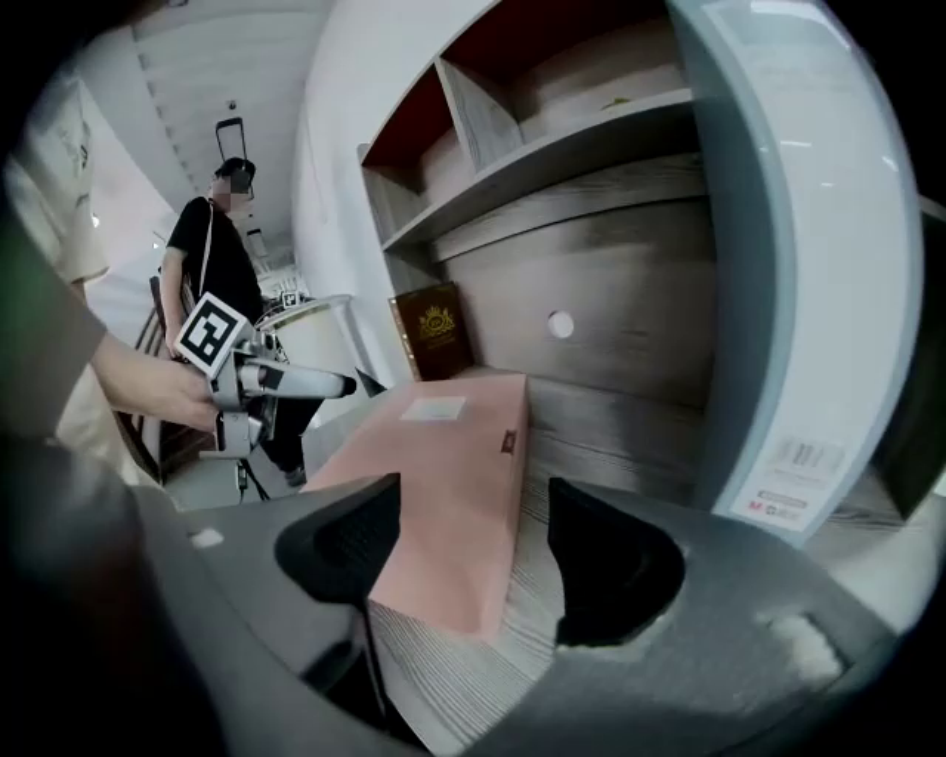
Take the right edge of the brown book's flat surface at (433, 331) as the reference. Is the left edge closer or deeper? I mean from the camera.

closer

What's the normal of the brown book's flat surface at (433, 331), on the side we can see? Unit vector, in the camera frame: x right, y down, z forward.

(0.62, 0.20, -0.76)

